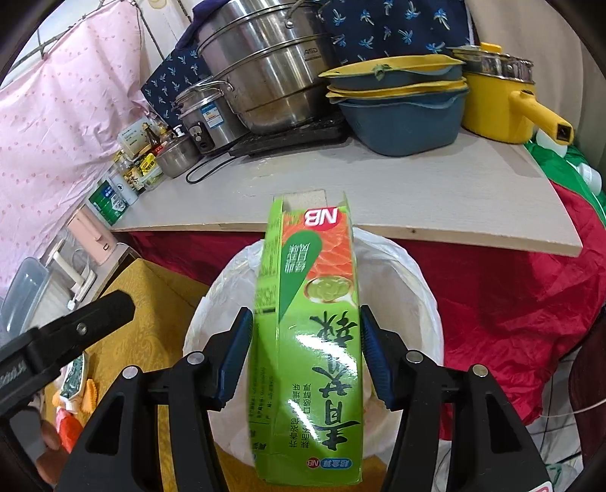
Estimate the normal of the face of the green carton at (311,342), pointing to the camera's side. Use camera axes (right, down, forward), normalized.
(-0.24, -0.54, -0.81)
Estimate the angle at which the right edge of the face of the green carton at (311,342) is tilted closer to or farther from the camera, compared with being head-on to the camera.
Closer to the camera by 12 deg
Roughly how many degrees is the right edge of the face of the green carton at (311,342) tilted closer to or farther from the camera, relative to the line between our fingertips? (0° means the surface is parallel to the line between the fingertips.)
Closer to the camera by 14 deg
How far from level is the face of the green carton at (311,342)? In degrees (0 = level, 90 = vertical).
13 deg
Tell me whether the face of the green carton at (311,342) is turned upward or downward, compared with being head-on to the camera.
Upward
